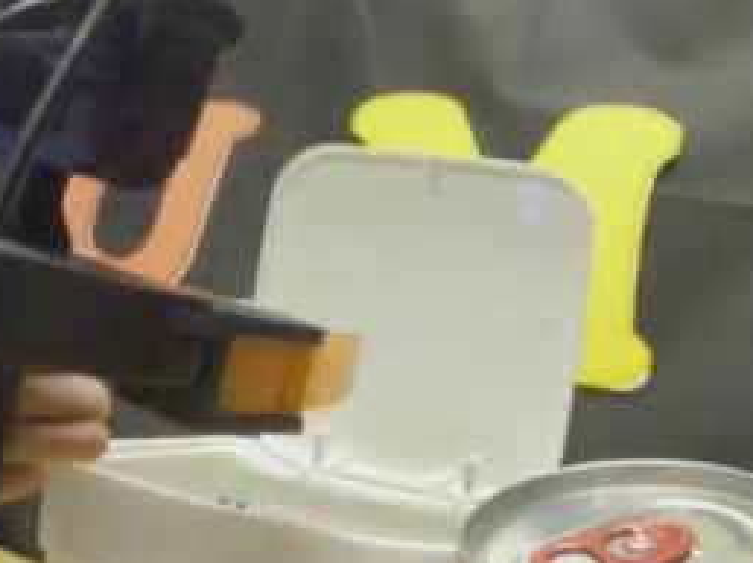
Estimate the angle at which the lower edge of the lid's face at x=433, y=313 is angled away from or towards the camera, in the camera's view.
3 degrees away.
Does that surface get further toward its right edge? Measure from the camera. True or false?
False.
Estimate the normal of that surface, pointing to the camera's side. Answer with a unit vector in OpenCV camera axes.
(-0.37, 0.01, -0.93)
